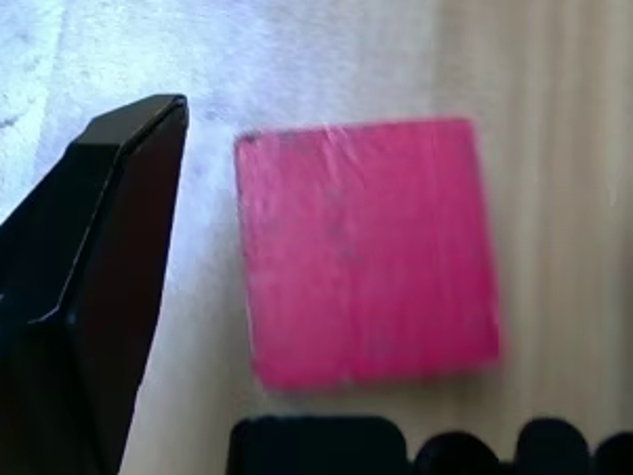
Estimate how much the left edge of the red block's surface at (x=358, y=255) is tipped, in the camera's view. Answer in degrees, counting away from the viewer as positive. -5
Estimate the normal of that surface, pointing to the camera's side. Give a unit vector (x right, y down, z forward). x=0.04, y=-0.01, z=-1.00
